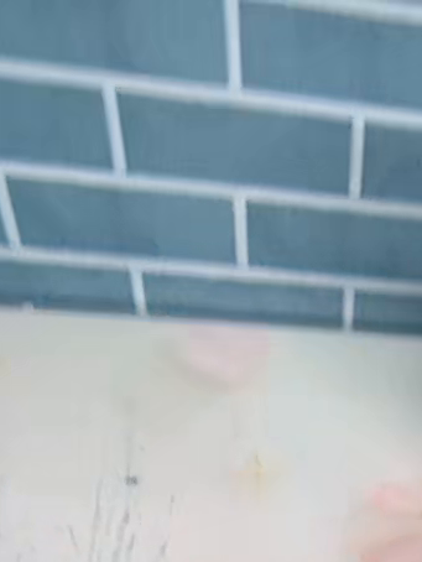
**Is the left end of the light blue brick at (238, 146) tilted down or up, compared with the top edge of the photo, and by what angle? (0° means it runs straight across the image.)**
6° up

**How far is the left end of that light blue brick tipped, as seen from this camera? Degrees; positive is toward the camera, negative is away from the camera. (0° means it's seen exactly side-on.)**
-4

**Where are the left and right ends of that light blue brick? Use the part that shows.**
(122, 133) and (349, 158)

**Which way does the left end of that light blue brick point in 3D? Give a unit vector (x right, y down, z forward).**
(-1.00, -0.01, 0.10)

